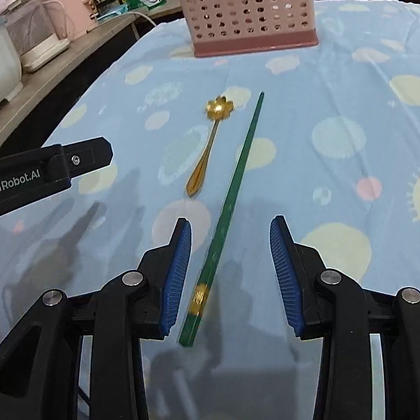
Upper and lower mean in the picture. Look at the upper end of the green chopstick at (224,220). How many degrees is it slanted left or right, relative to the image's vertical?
17° right
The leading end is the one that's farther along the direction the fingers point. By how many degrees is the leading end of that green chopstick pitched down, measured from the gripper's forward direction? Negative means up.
-33
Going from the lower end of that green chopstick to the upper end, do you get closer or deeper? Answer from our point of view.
deeper
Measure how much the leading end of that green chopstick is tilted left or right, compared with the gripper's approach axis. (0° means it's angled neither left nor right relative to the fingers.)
17° right
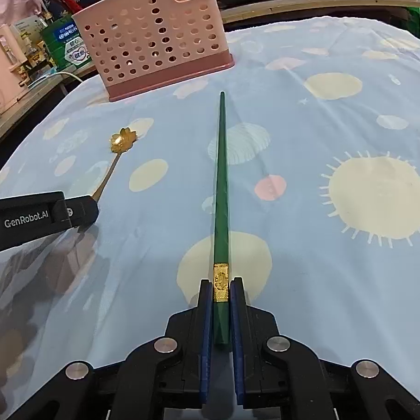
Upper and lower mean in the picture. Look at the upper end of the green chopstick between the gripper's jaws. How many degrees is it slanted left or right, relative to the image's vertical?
1° right
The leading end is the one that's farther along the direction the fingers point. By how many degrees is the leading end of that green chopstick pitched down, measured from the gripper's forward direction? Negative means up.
-32
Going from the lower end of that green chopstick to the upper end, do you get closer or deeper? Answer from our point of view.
deeper
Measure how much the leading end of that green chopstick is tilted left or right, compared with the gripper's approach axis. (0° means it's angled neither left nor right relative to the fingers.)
0°
